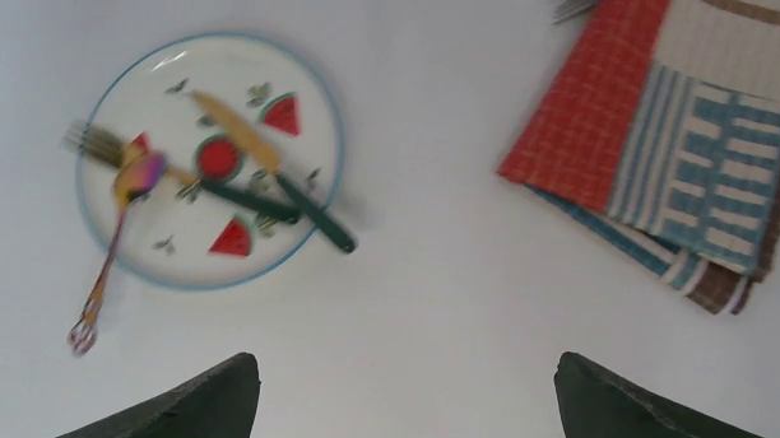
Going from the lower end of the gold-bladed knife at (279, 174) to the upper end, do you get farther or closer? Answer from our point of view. farther
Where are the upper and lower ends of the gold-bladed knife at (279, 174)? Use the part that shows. (199, 85) and (350, 252)
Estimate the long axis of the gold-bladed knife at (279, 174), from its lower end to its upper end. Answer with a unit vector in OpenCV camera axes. x=-0.62, y=-0.62, z=0.48
